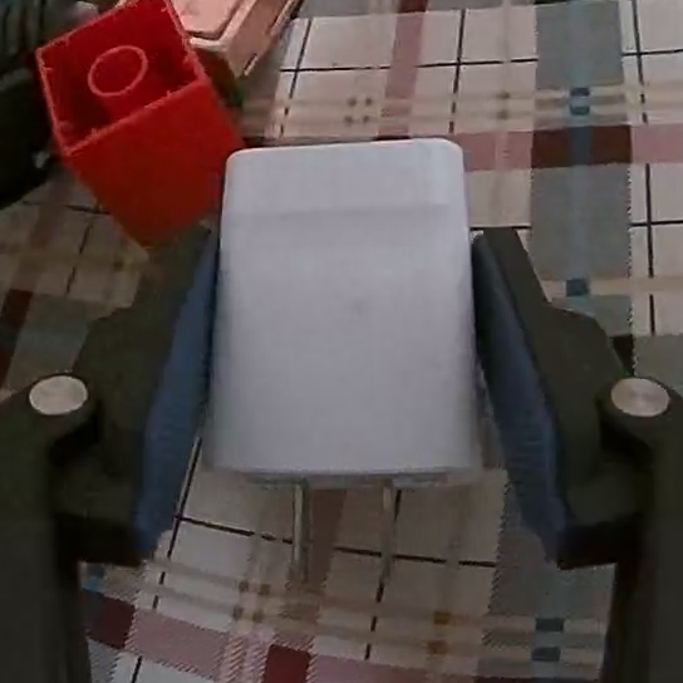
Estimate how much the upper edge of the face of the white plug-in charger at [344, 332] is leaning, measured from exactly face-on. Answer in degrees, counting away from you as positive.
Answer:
14
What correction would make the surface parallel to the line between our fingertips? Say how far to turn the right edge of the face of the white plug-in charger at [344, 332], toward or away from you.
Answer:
Turn it 8° away from me
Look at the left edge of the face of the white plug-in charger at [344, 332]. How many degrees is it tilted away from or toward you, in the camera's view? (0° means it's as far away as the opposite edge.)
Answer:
7° away
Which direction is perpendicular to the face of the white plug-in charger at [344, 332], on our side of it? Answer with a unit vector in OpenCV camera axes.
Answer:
[-0.13, -0.23, -0.96]
